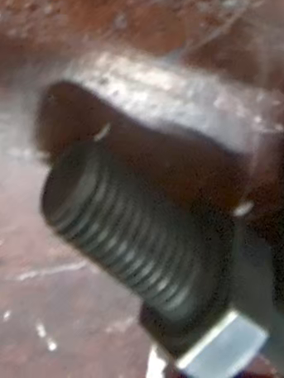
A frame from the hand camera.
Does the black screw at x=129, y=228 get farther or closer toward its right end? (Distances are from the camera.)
Farther.
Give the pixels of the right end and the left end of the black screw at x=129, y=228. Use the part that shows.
x=212, y=302 and x=55, y=161
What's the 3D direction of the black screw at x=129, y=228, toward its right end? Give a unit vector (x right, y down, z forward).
[0.70, 0.54, 0.47]
